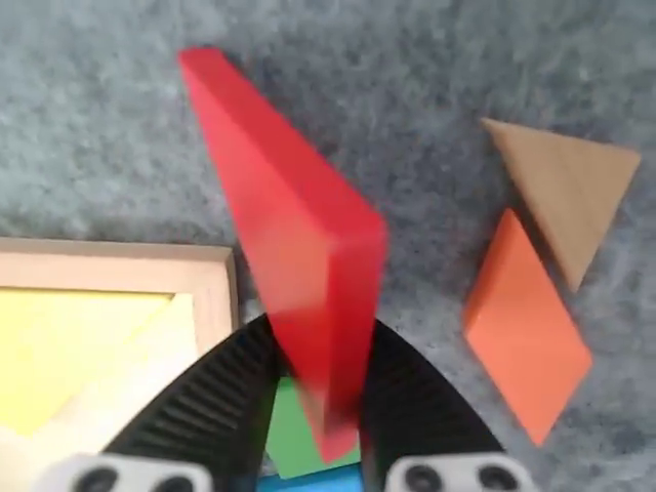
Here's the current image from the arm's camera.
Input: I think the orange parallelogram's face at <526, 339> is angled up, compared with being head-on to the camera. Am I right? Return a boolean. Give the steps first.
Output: Normal (right, down, forward): x=-0.01, y=0.42, z=-0.91
Result: false
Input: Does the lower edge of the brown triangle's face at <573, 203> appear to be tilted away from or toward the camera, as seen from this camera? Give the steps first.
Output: Normal (right, down, forward): x=-0.14, y=0.37, z=-0.92
Result: away from the camera
